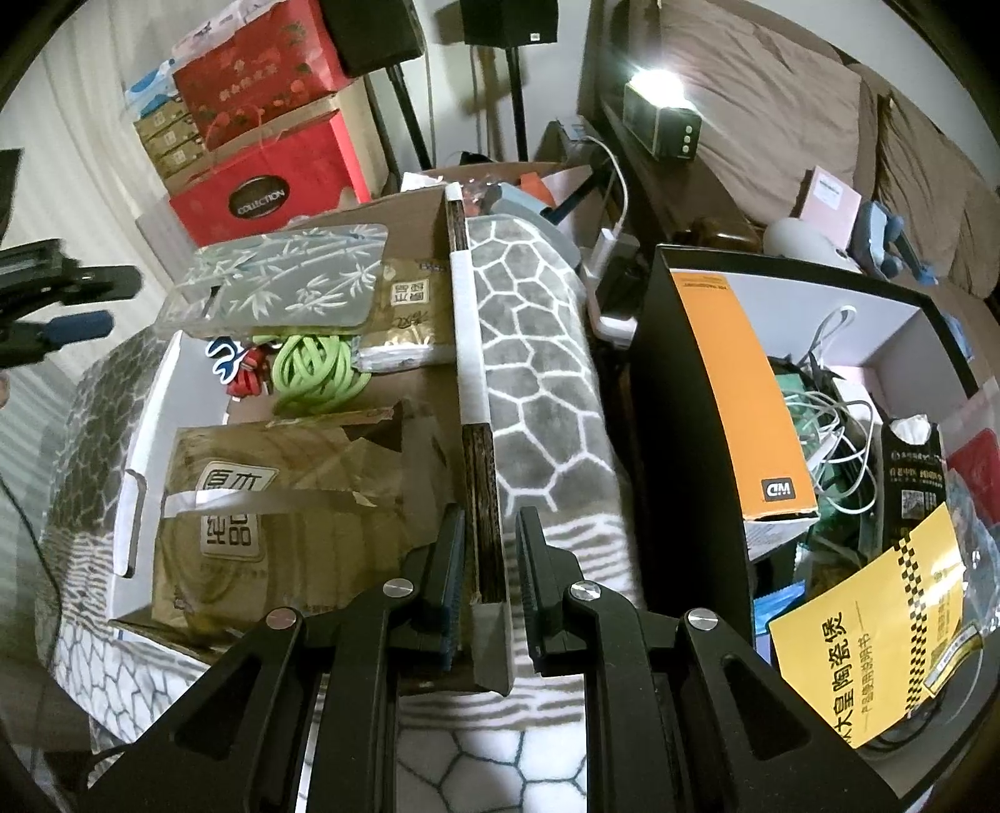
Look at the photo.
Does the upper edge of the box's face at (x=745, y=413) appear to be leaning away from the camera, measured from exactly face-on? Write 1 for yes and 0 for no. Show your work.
Normal (right, down, forward): (-0.08, -0.59, -0.81)
Result: 1
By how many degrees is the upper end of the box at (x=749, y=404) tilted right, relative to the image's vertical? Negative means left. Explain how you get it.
Ends: upper (x=690, y=264); lower (x=784, y=551)
Result: -18
